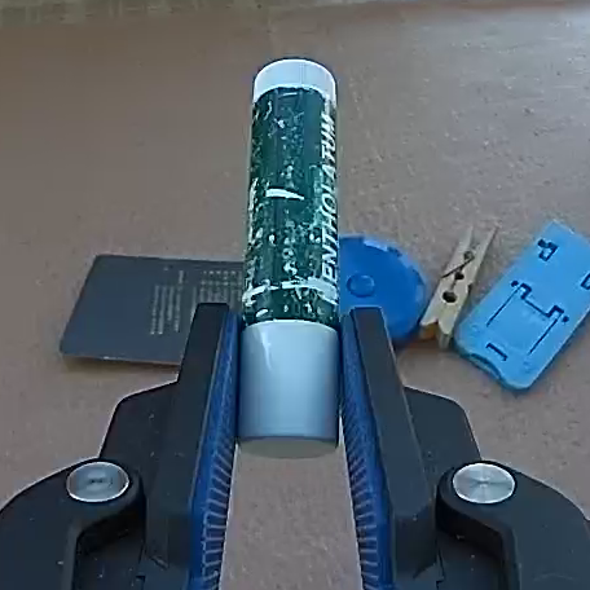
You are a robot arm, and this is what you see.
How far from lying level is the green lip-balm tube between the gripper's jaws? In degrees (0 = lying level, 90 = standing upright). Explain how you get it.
Ends: upper (x=299, y=59); lower (x=284, y=456)
Axis, lower to upper (right, down, forward): (0.03, -0.85, 0.52)
Up: (0.05, -0.57, -0.82)
Result: 3 degrees
